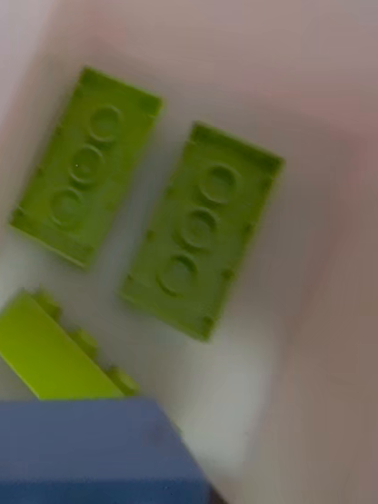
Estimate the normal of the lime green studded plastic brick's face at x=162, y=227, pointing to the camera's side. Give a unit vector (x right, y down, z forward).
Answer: [0.13, -0.15, -0.98]
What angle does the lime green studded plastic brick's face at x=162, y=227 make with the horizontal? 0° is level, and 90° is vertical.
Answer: 1 deg
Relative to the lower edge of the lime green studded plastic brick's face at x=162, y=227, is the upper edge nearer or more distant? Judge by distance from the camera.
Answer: more distant
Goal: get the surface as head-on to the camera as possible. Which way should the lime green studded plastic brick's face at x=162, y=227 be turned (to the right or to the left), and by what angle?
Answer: turn it 5 deg left
